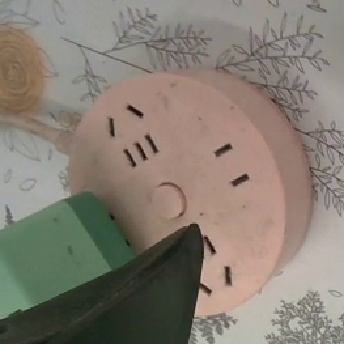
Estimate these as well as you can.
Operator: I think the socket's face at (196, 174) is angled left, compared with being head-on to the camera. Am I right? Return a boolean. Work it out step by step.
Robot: Normal (right, down, forward): [-0.55, 0.23, -0.80]
Result: true
